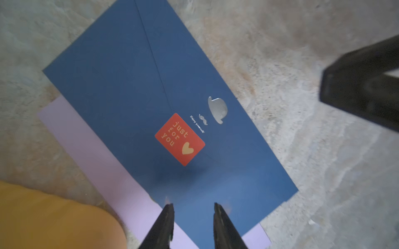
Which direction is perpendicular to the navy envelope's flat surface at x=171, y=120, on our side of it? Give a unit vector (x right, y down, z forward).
x=0.08, y=0.11, z=-0.99

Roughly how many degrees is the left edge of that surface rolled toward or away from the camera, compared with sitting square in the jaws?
Toward by 2 degrees

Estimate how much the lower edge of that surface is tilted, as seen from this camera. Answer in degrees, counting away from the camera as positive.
5

